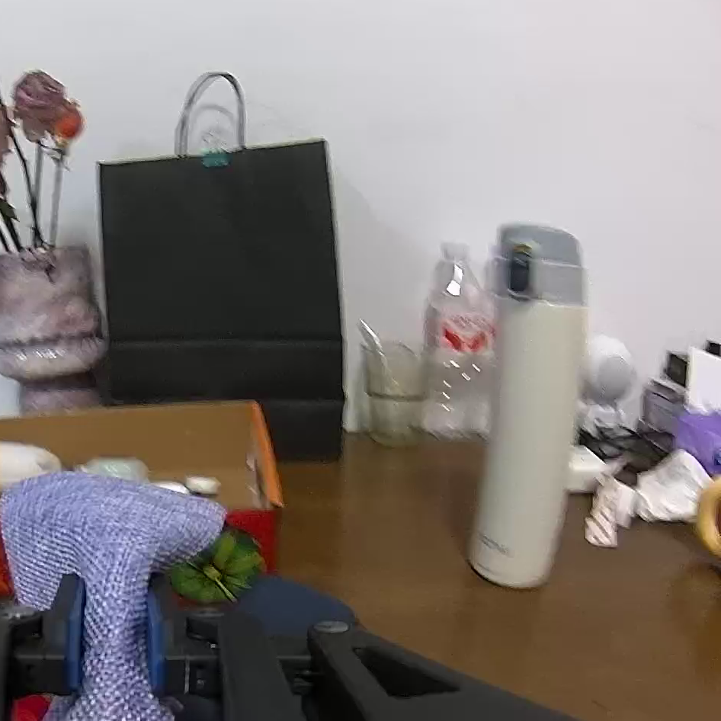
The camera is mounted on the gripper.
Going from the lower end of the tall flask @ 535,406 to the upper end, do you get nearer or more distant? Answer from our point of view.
Nearer.
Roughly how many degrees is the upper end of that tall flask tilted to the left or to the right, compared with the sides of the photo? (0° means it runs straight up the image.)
Right by 7°.
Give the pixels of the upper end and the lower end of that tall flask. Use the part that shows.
544,226 and 498,583
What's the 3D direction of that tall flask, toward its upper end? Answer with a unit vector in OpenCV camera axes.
[0.04, -0.97, -0.22]
